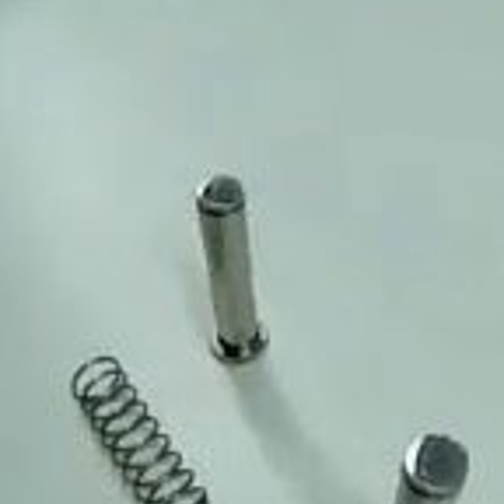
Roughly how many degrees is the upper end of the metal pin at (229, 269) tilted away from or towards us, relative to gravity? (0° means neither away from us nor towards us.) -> 1° towards.
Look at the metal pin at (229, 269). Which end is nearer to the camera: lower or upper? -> Upper.
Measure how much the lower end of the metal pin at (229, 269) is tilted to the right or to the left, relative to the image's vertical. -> 7° right.
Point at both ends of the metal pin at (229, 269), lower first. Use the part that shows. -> (241, 362) and (217, 176)
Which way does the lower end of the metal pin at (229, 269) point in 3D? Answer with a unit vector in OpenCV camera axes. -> [0.07, 0.71, 0.70]
